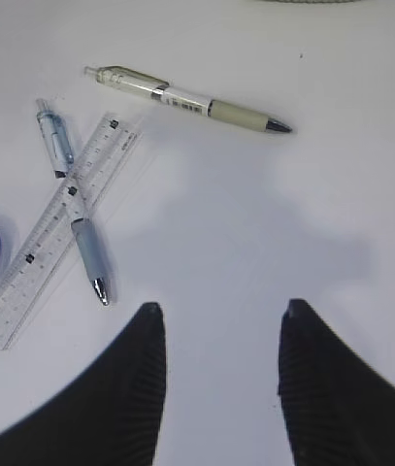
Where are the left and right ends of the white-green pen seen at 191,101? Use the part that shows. 85,67 and 290,132
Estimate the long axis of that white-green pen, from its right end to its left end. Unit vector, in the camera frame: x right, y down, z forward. (-0.90, -0.34, 0.26)
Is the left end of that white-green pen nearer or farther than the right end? Farther
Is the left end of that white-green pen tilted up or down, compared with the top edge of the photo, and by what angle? 17 deg up
